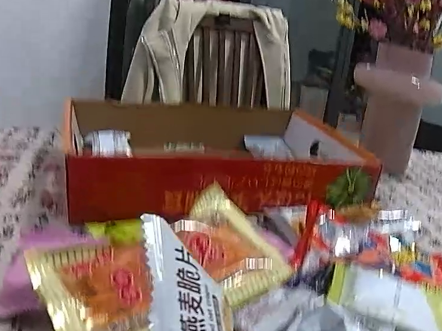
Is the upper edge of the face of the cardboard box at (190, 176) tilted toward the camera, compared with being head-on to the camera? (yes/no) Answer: yes
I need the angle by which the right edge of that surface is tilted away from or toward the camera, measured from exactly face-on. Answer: away from the camera by 15°
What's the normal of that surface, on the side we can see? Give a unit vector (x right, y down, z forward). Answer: x=0.30, y=0.39, z=-0.87
